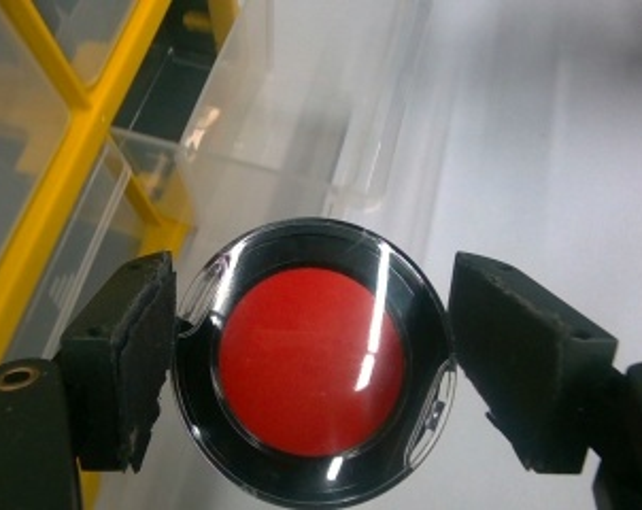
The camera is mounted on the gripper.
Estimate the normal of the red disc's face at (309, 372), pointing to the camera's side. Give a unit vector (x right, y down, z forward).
x=0.10, y=-0.30, z=-0.95
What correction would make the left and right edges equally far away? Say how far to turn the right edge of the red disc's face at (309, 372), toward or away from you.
turn it 4° toward me
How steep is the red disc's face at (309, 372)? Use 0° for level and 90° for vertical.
4°
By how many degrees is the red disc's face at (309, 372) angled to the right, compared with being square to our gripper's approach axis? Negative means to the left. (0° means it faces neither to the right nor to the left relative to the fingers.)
0
